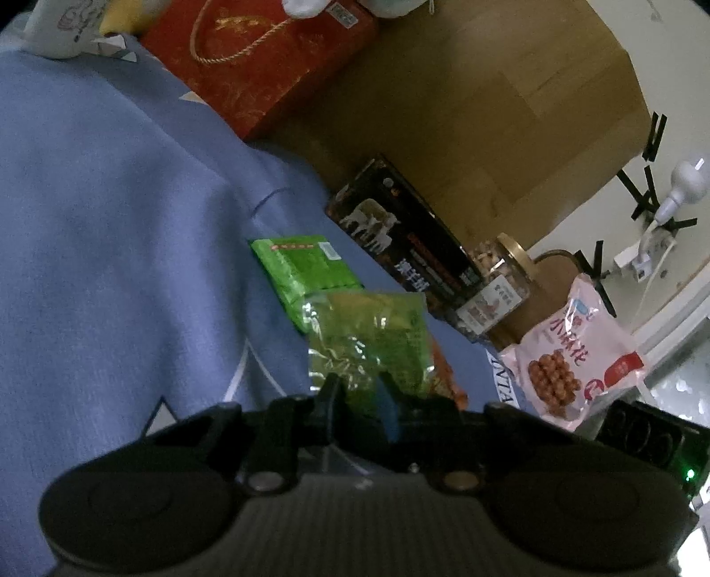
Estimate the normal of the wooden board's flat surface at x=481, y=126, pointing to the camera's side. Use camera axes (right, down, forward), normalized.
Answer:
(-0.05, 0.51, -0.86)
